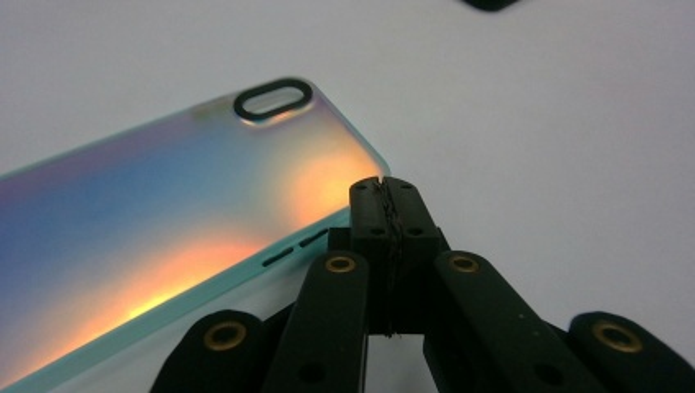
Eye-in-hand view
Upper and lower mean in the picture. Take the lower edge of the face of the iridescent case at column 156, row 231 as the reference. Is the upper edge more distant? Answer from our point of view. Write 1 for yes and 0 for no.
1
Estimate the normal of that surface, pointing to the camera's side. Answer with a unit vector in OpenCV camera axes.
x=0.05, y=-0.54, z=-0.84
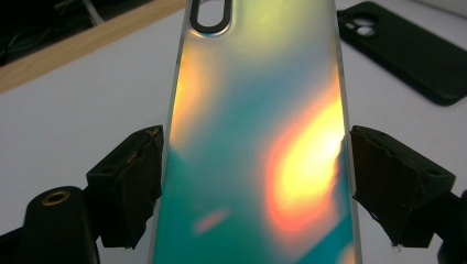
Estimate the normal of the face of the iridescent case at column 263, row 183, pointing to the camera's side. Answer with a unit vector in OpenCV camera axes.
x=-0.04, y=-0.23, z=-0.97
